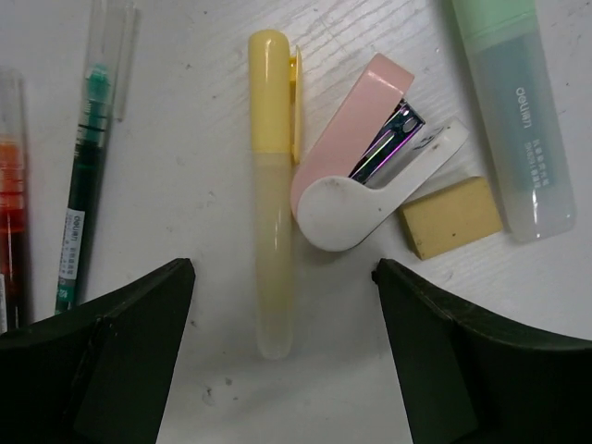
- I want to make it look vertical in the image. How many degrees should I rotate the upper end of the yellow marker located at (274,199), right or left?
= turn it left by 1 degree
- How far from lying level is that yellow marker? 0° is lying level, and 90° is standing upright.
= 4 degrees
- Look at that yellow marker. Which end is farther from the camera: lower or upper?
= the lower end
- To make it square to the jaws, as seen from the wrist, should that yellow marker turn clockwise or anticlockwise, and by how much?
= turn it anticlockwise by 3 degrees
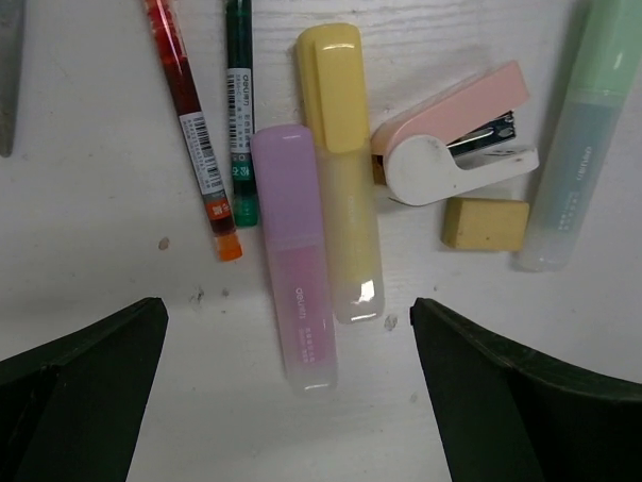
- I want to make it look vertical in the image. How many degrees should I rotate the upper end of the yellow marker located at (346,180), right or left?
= turn it right by 7 degrees
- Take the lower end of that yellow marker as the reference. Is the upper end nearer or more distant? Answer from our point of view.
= nearer
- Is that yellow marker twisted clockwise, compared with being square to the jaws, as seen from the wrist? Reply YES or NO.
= NO
